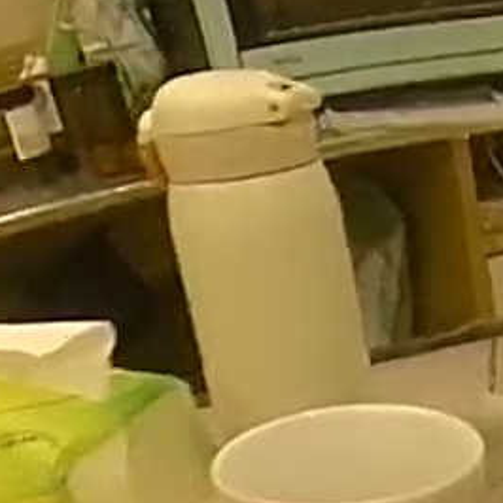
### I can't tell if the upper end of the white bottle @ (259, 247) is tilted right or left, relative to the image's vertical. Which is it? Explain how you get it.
Ends: upper (212, 69); lower (301, 427)
Result: Left.

